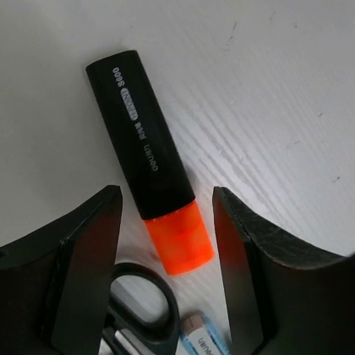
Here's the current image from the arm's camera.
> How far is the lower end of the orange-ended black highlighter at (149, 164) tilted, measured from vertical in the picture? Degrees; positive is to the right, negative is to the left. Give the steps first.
Ends: lower (191, 270); upper (108, 57)
Result: 21
